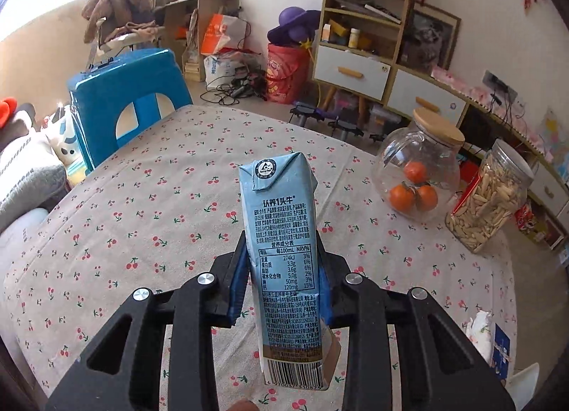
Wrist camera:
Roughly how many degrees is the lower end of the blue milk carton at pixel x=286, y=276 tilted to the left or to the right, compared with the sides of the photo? 7 degrees to the right.
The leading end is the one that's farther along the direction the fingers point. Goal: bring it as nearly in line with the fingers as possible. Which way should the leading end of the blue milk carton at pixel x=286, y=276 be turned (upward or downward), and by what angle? Turn it 58 degrees downward.
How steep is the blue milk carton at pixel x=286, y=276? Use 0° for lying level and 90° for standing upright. 29 degrees.
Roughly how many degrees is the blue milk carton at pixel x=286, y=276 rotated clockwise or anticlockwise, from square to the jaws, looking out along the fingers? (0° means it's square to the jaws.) 8 degrees anticlockwise.
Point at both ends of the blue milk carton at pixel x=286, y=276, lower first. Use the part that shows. x=301, y=393 and x=273, y=155
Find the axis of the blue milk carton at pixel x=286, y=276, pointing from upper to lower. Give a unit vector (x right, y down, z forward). [0.12, 0.98, -0.18]
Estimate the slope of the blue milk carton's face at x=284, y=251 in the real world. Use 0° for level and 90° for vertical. 37 degrees.
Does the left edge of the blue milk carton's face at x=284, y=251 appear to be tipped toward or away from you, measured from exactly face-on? Away from me.
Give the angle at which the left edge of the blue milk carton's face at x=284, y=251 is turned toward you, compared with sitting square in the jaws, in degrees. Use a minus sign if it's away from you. -15
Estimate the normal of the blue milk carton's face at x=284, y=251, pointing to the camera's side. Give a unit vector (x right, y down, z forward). [-0.22, -0.14, -0.97]
